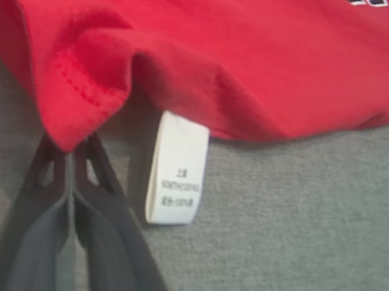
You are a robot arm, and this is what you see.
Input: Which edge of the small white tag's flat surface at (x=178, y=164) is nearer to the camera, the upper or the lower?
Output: Lower
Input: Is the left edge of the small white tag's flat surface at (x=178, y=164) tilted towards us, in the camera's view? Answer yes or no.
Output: Yes
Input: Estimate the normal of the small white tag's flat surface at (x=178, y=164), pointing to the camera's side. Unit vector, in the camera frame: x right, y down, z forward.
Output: (0.67, -0.21, -0.71)
